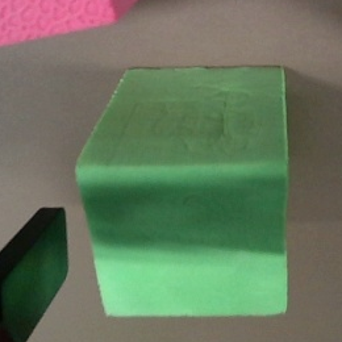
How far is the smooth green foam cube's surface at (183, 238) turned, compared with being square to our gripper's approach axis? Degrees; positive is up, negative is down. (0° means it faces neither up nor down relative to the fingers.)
-18

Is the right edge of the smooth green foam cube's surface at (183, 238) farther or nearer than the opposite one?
nearer

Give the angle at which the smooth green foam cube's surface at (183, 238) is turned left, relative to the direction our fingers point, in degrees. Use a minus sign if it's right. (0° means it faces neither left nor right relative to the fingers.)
3

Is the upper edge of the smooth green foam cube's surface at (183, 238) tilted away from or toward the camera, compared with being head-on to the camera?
toward

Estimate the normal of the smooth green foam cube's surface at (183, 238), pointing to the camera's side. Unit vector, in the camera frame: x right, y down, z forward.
[-0.18, 0.59, -0.78]

